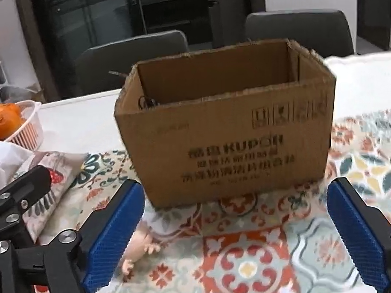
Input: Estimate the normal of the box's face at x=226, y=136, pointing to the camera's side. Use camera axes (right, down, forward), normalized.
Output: [0.02, 0.63, -0.78]
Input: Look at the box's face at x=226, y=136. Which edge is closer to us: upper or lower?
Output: the upper edge
